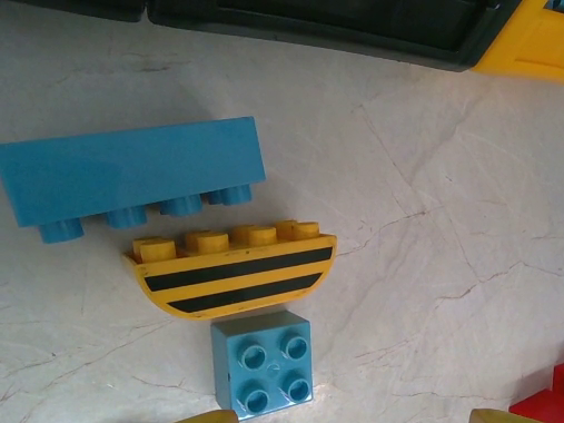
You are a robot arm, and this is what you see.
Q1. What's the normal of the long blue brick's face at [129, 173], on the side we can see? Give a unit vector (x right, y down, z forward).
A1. (0.42, 0.03, -0.91)

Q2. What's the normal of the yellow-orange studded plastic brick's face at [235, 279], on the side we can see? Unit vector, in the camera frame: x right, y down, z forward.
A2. (0.41, 0.01, -0.91)

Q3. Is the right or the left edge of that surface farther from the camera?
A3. Right

